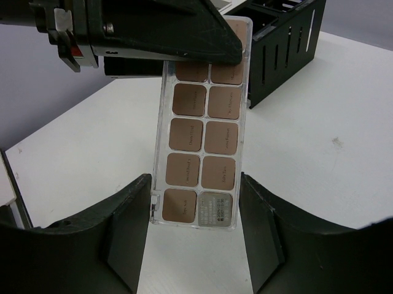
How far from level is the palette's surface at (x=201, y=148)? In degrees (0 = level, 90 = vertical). 35 degrees
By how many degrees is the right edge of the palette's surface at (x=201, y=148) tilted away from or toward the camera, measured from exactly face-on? toward by 2 degrees
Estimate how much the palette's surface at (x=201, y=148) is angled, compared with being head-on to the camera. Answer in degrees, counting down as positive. -2
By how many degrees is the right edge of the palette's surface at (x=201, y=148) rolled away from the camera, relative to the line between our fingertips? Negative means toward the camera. -3
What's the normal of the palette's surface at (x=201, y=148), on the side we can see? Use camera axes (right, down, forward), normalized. x=-0.06, y=-0.04, z=-1.00
